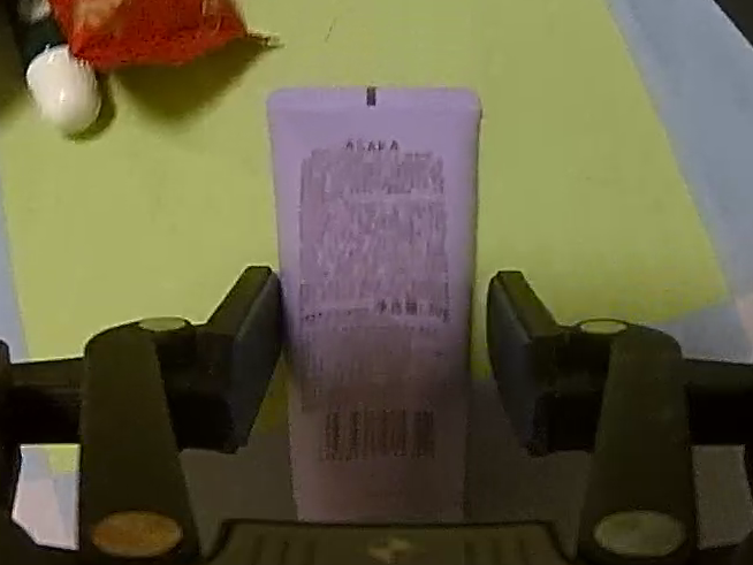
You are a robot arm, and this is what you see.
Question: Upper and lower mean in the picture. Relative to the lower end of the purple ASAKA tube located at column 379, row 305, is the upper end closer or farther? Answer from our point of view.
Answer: closer

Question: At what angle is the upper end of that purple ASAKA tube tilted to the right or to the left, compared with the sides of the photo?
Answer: 2 deg left

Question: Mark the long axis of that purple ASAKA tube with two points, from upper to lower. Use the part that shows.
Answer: column 372, row 86 and column 386, row 523

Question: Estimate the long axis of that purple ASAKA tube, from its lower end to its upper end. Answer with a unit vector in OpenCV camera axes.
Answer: x=-0.03, y=-0.96, z=-0.27

